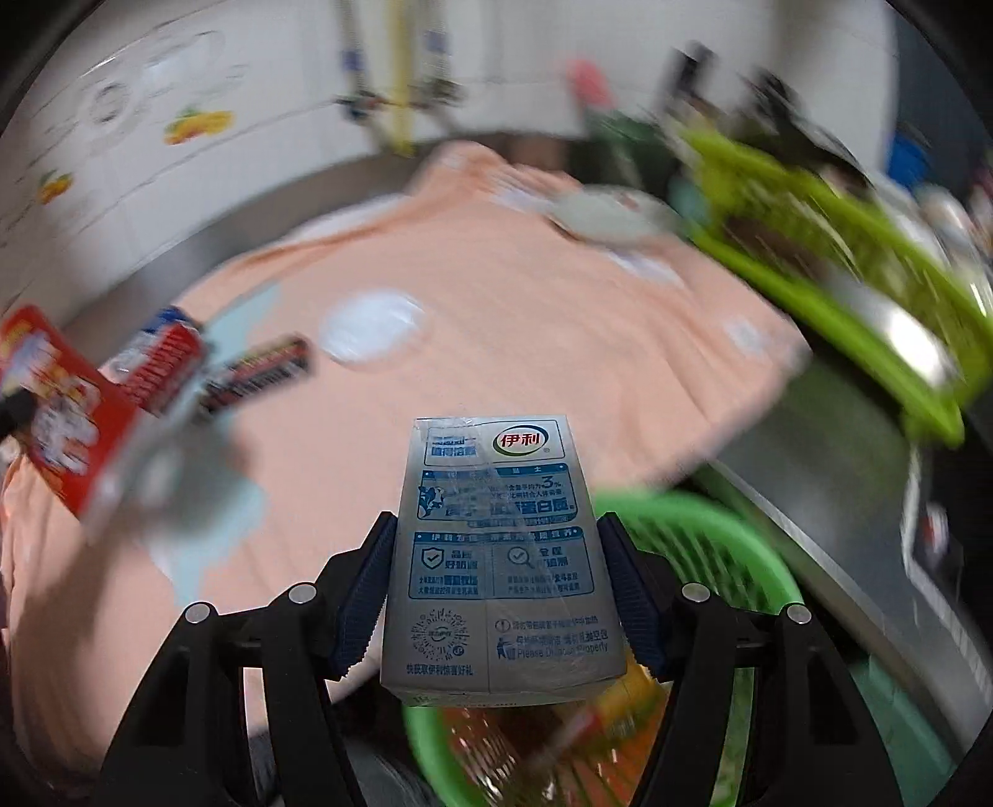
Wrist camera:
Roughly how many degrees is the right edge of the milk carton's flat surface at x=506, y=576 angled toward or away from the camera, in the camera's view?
3 degrees away.

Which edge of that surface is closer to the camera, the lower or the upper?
Lower.

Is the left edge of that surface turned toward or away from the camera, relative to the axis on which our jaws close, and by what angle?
2 degrees toward.

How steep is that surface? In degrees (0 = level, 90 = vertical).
13 degrees.

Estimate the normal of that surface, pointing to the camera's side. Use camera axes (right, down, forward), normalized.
[0.03, -0.81, -0.59]

